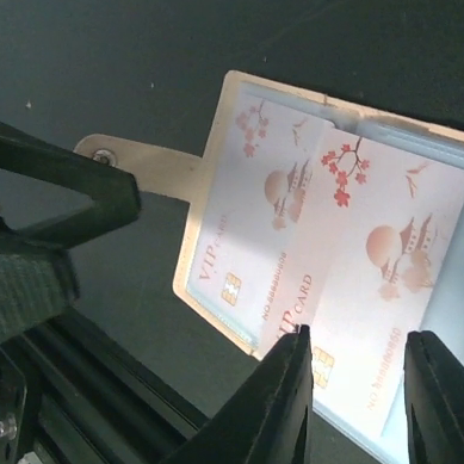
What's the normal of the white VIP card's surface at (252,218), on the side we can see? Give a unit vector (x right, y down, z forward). (-0.78, -0.04, -0.62)
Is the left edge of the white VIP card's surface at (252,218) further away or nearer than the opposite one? Further away.
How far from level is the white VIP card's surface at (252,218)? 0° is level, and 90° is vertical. 3 deg.
